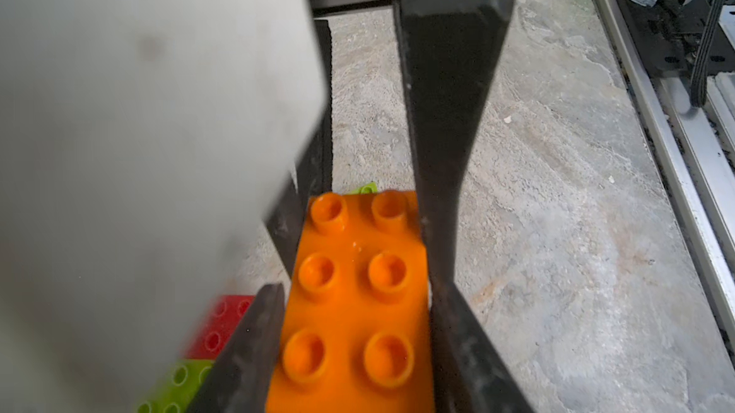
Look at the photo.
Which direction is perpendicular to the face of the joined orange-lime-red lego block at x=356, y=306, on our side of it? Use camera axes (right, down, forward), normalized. [0.01, -0.53, -0.85]
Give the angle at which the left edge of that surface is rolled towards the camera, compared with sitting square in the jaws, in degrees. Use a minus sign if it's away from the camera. 0
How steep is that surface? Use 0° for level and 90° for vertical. 13 degrees.
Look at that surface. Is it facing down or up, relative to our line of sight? Up.
